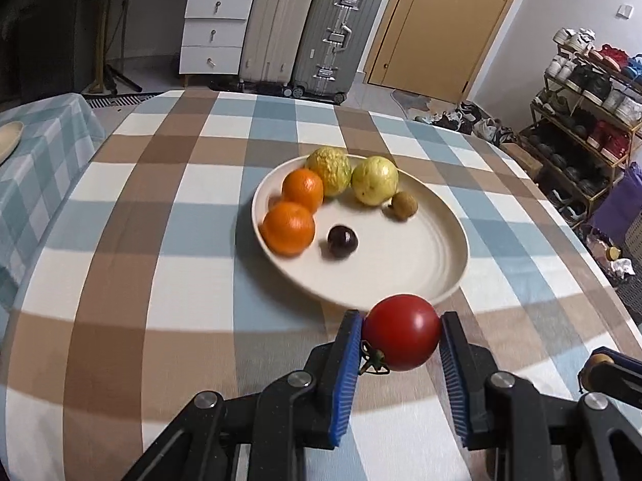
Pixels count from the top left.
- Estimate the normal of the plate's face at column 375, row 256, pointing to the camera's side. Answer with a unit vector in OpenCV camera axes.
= x=0.15, y=-0.69, z=-0.71
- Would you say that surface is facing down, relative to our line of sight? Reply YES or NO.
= NO
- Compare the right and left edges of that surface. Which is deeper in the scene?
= The right edge
